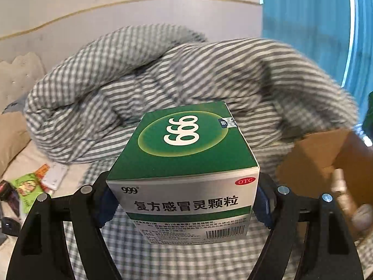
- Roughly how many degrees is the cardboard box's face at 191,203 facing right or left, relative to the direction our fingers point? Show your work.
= Normal (right, down, forward): [-0.05, 0.51, -0.86]
Fingers: [-0.02, -0.42, 0.91]
Result: Left by 4 degrees.
